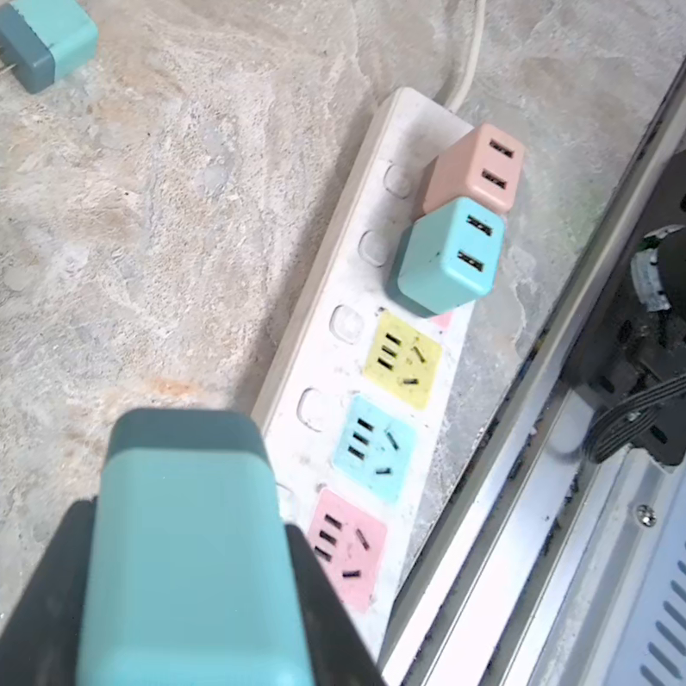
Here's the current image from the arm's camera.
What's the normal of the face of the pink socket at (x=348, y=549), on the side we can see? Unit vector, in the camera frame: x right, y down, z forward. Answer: [0.45, -0.17, -0.88]
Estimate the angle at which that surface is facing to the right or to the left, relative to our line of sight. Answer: right by 27 degrees
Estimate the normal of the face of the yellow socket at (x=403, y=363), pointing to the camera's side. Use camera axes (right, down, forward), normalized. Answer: [0.46, -0.16, -0.87]
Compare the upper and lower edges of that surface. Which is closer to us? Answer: lower
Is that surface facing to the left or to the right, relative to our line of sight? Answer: right
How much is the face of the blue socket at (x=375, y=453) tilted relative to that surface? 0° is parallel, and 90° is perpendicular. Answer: 0 degrees
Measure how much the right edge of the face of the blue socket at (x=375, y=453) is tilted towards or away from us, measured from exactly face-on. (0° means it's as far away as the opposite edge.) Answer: away by 30 degrees
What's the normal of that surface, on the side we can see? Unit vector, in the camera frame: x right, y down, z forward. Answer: [0.46, -0.16, -0.87]
